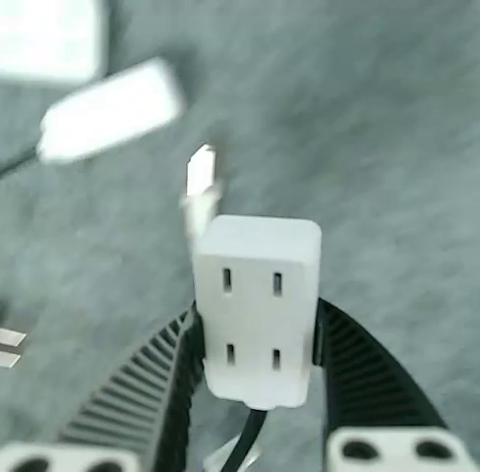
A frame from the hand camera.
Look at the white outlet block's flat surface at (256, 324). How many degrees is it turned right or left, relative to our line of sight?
Left by 12°
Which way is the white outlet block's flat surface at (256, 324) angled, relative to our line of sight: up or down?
Down
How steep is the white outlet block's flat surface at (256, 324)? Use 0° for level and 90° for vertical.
12°
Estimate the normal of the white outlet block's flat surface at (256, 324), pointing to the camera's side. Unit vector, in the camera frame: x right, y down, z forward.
x=-0.19, y=0.44, z=-0.88
